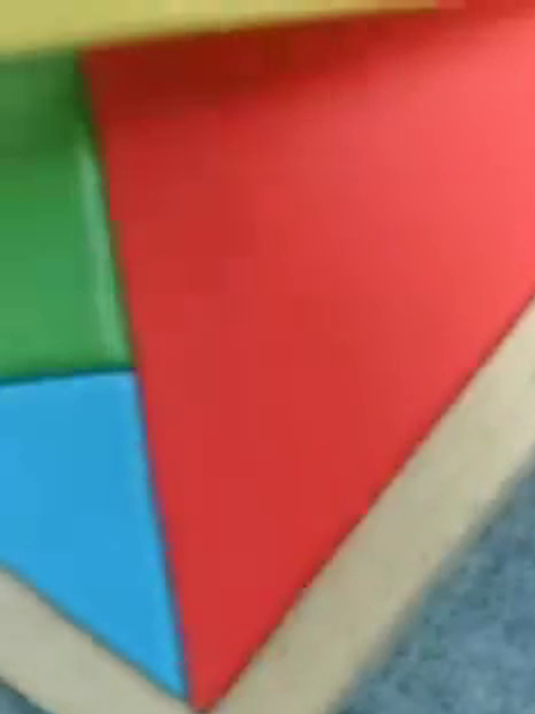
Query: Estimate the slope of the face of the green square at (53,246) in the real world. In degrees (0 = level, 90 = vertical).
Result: 2 deg.
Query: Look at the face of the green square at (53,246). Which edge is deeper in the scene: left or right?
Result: The left edge.
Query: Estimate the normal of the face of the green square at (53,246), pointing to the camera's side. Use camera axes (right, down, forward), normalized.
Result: [-0.44, -0.04, -0.89]
